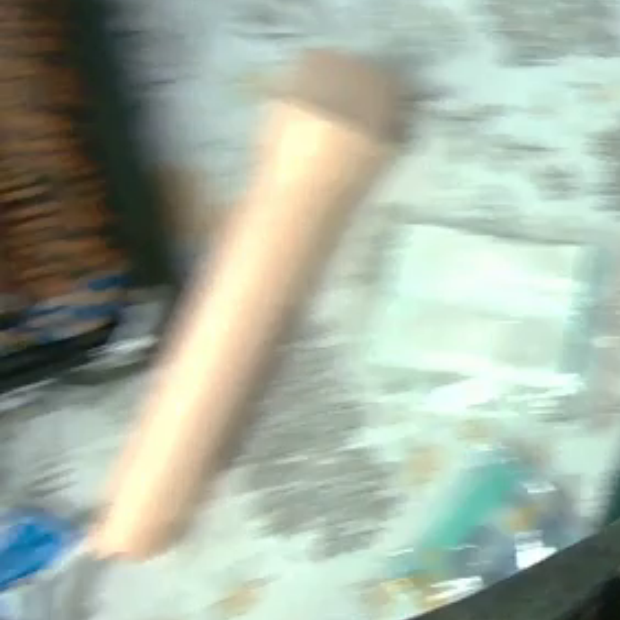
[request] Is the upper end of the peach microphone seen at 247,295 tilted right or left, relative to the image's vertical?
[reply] right
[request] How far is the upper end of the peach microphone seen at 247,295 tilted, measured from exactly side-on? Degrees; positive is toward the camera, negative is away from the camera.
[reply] 9
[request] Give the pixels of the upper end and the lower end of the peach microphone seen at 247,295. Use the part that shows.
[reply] 363,59 and 118,558
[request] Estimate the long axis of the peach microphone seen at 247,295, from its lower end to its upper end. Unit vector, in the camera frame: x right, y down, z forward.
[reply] (0.38, -0.92, -0.14)
